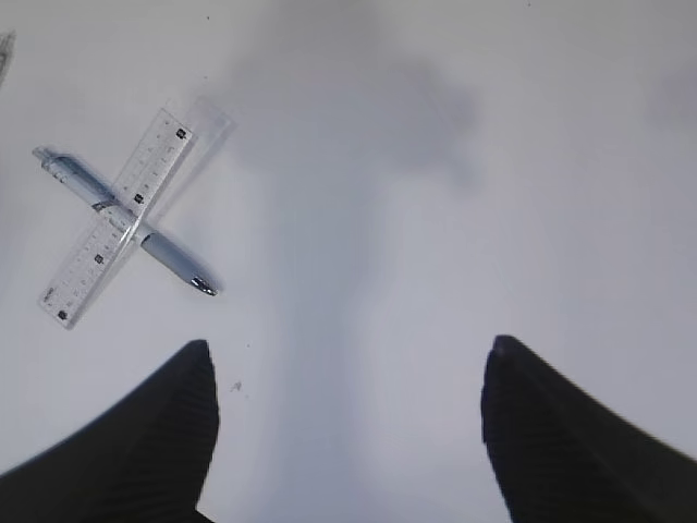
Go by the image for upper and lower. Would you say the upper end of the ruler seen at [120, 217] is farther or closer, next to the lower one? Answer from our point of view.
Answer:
Closer
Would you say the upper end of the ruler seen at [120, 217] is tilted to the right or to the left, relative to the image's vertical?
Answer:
Right
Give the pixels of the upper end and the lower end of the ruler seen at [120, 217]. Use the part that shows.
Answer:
[181, 120] and [54, 322]
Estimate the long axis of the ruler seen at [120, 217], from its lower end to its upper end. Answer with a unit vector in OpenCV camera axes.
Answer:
x=0.59, y=-0.76, z=-0.28
